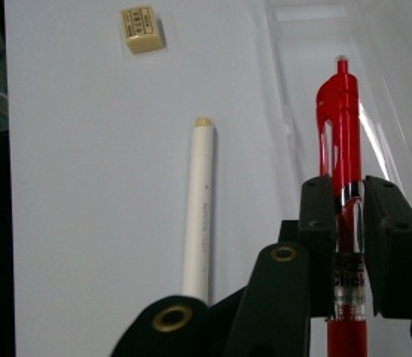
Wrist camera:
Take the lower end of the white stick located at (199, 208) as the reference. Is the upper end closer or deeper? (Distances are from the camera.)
deeper

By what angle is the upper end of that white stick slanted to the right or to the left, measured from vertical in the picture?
right by 3°

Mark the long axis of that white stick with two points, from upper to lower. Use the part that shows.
(203, 118) and (195, 303)

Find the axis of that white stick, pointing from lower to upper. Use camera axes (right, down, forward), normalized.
(0.04, -0.93, 0.36)

